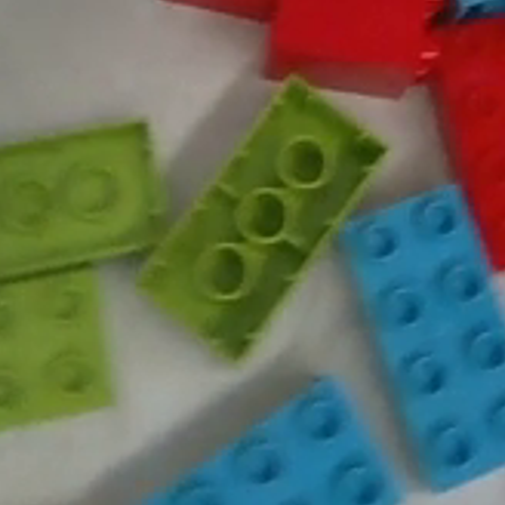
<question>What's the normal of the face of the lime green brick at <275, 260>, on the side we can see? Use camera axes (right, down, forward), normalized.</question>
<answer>[0.04, -0.16, -0.99]</answer>
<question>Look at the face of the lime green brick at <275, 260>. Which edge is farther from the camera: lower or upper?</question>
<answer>upper</answer>
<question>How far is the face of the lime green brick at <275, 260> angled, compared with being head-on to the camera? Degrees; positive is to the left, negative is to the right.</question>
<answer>-4</answer>
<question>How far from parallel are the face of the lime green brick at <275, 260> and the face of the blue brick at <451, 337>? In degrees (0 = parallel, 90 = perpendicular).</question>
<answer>2°</answer>
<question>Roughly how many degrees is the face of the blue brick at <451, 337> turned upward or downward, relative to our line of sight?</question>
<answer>up by 4°</answer>
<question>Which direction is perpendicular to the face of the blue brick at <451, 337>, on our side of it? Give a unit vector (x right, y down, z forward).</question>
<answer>[0.06, -0.12, -0.99]</answer>
